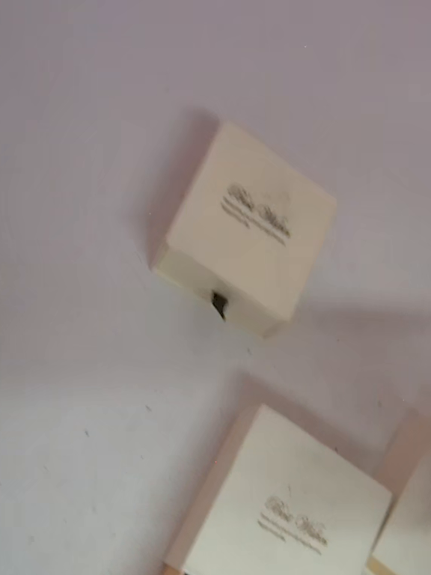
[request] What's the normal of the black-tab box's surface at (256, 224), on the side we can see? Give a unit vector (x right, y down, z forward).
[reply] x=0.31, y=-0.35, z=-0.88
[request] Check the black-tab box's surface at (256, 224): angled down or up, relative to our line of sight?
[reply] Up.
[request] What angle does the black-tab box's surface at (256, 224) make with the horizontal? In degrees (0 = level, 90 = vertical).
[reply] 1°.
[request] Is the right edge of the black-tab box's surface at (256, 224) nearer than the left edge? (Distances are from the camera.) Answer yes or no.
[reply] No.
